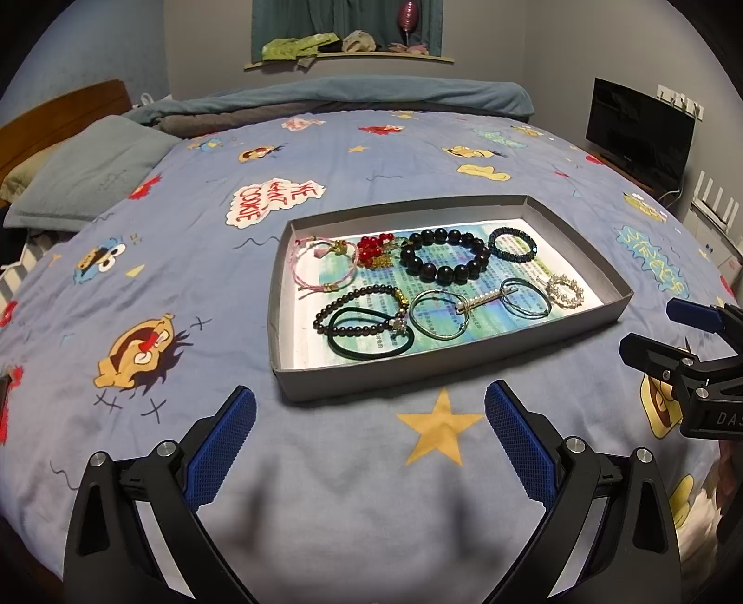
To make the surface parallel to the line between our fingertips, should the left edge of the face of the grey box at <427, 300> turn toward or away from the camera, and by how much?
Turn it toward the camera by 4 degrees
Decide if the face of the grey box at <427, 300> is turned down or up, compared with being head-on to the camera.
Up
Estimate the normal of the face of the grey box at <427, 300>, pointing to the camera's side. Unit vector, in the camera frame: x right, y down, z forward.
[-0.05, -0.71, -0.70]
